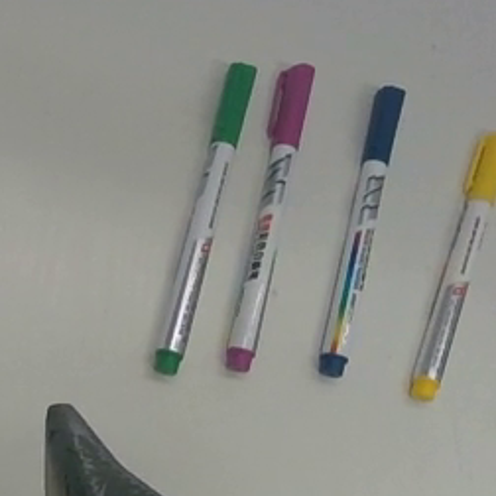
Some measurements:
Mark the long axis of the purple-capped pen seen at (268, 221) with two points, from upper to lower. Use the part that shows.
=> (298, 63) and (238, 371)
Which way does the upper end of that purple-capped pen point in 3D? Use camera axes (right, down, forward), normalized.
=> [0.17, -0.91, 0.37]
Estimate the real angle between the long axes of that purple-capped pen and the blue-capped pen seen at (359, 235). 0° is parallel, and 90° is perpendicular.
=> 2 deg
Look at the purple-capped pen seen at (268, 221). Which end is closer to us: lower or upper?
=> Lower
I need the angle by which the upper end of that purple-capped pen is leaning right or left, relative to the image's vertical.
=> Right by 11 deg
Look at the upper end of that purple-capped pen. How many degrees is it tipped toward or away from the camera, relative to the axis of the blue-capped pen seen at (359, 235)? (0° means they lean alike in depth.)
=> 0 deg
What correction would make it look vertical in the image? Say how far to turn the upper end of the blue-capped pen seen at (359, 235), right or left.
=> Turn it left by 12 deg
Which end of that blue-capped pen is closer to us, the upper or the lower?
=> Lower
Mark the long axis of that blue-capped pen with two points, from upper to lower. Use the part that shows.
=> (390, 87) and (329, 376)
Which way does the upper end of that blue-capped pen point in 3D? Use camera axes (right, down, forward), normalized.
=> [0.21, -0.90, 0.37]
